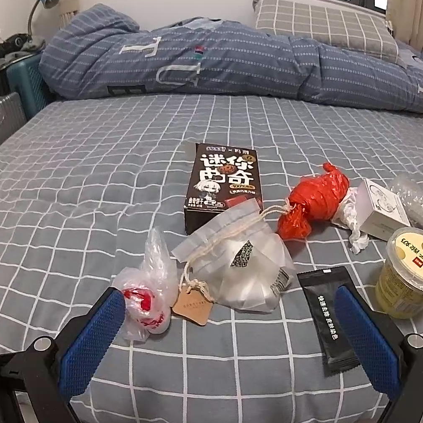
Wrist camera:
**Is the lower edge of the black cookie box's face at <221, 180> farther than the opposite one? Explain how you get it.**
Normal (right, down, forward): x=0.07, y=-0.72, z=-0.69
Result: no

